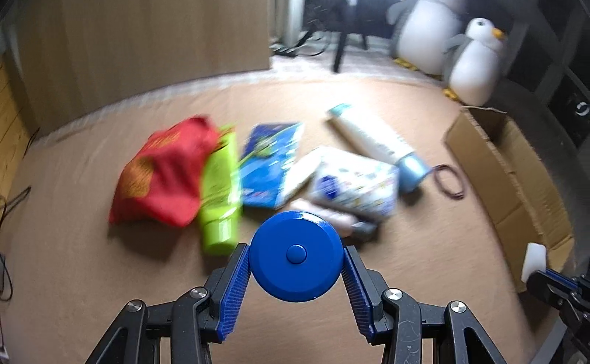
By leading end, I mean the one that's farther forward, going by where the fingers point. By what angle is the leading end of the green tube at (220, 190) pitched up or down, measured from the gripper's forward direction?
35 degrees up
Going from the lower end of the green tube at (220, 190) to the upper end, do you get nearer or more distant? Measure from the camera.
more distant
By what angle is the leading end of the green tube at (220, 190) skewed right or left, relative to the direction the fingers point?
10 degrees left
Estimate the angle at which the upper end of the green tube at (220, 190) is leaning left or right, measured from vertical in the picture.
5 degrees right
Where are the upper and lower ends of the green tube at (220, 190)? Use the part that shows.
(228, 125) and (217, 255)
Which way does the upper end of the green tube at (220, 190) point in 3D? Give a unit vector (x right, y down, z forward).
(-0.14, -0.74, 0.65)
